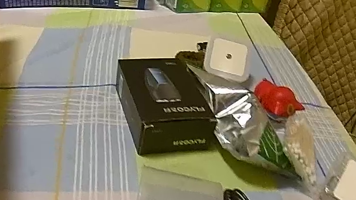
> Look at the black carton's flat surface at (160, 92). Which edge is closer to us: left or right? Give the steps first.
Normal (right, down, forward): (0.16, -0.81, -0.56)
Result: left
